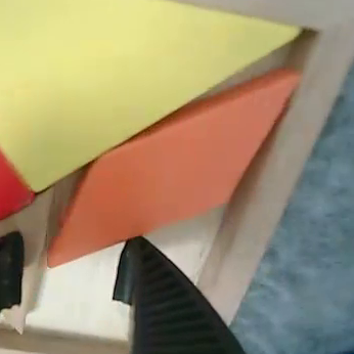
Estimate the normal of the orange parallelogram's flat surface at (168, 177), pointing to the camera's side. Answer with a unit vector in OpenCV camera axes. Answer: x=0.23, y=0.47, z=-0.86
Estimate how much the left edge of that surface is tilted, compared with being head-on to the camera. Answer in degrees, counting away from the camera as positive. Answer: -14
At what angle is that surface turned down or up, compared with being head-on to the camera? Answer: 29° down
